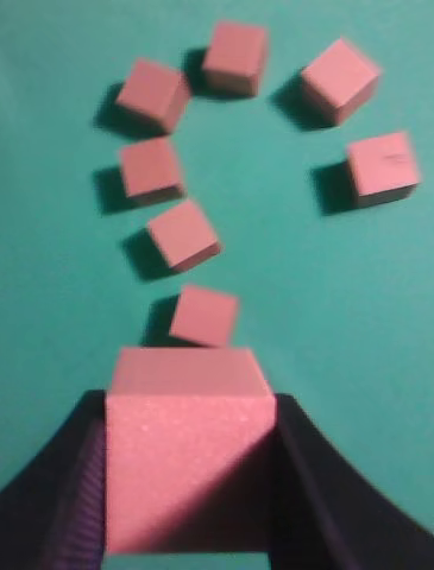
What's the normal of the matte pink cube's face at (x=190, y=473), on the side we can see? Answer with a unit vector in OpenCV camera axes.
x=0.09, y=0.19, z=-0.98

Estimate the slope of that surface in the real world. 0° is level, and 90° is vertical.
22°

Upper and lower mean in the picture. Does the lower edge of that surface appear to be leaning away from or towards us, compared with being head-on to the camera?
away

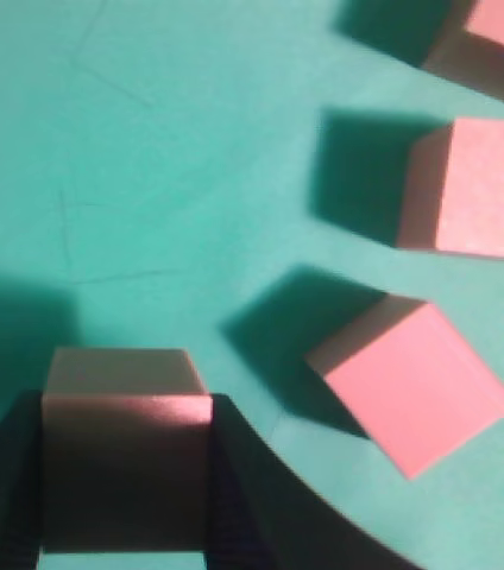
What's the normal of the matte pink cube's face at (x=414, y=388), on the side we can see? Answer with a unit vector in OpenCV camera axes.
x=0.08, y=0.01, z=-1.00

